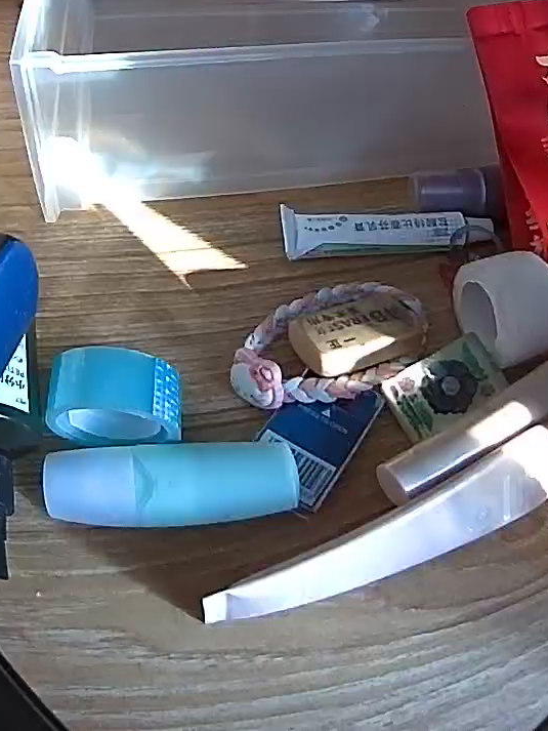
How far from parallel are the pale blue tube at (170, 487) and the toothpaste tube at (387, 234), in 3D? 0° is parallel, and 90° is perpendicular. 4°.
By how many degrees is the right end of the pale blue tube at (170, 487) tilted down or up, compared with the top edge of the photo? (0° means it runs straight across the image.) 1° up.
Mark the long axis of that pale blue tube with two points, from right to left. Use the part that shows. (297, 479) and (43, 484)
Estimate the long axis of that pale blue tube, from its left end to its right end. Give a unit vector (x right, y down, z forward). (0.99, -0.09, 0.05)
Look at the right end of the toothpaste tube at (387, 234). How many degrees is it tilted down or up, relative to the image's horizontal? 2° up.
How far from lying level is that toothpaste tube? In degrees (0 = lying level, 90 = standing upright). 3°.
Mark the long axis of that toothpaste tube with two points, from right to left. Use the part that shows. (494, 228) and (280, 236)
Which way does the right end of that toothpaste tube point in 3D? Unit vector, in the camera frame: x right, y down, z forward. (1.00, -0.02, 0.06)
